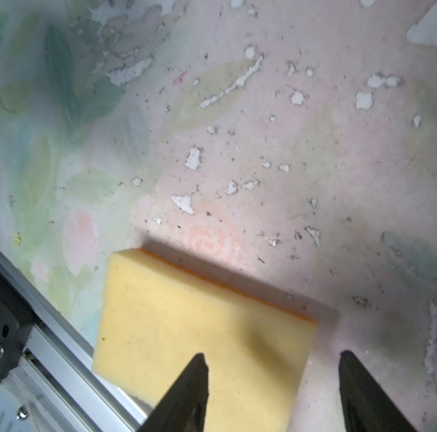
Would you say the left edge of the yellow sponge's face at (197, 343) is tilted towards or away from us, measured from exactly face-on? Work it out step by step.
Normal (right, down, forward): x=-0.43, y=0.04, z=-0.90
Result: Away.

